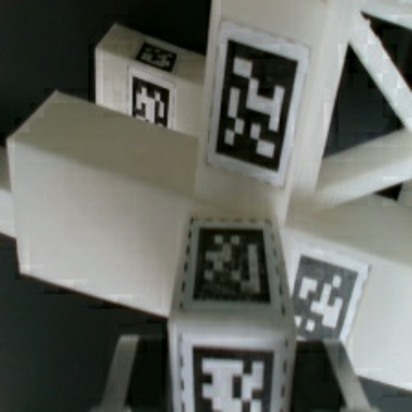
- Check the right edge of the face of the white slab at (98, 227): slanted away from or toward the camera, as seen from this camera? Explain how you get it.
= Normal (right, down, forward): x=-0.10, y=0.45, z=-0.89
Result: toward
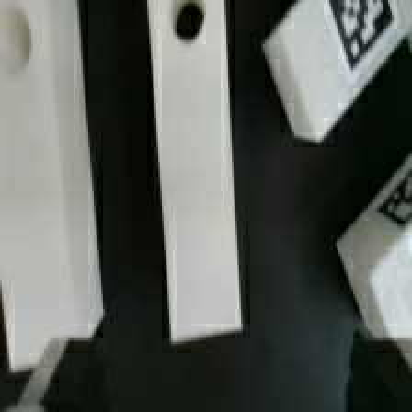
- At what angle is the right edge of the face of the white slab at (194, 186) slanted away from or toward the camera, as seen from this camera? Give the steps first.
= Normal (right, down, forward): x=-0.02, y=0.09, z=-1.00
Result: toward by 4°
